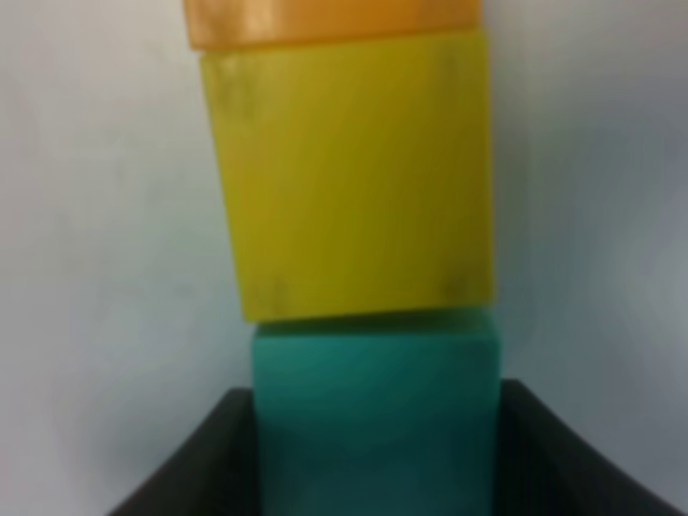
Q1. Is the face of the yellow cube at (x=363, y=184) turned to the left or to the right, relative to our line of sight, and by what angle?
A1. right by 2°

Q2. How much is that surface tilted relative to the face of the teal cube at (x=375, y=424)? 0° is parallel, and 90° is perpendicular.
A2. 2°

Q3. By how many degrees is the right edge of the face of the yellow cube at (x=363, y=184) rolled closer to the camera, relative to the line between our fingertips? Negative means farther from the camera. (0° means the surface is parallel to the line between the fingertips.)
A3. 0

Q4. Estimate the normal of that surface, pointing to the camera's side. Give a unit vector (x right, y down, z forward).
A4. [0.01, 0.24, -0.97]

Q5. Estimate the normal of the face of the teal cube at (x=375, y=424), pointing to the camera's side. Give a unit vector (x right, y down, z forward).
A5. [-0.02, 0.22, -0.97]

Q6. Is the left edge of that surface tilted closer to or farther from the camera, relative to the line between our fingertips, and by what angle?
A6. farther by 2°

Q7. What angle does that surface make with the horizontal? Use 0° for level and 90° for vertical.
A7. 4°

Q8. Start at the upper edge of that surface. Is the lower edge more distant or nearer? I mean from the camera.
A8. more distant

